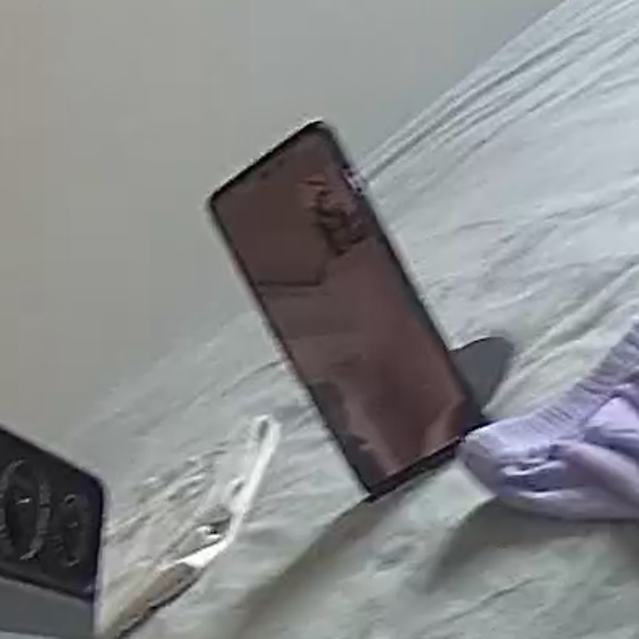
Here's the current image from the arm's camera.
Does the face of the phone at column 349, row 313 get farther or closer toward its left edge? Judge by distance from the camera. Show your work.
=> Normal (right, down, forward): [-0.45, 0.21, -0.87]
Result: farther
